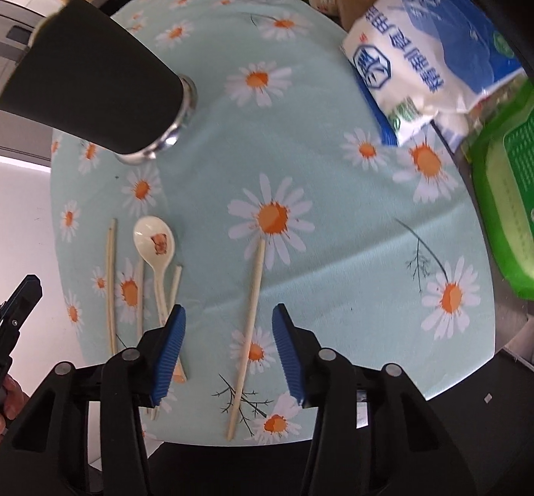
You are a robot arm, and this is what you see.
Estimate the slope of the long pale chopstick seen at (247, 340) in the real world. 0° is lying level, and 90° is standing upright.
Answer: 1°.
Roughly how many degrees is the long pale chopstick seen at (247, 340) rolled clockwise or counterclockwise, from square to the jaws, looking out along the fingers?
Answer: 7° clockwise.
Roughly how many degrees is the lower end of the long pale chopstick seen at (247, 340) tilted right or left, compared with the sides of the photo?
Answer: 9° left.
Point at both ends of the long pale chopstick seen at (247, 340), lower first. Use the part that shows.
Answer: (228, 440) and (262, 237)
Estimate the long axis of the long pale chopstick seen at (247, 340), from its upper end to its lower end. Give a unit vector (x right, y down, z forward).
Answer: [-0.12, 0.99, -0.01]
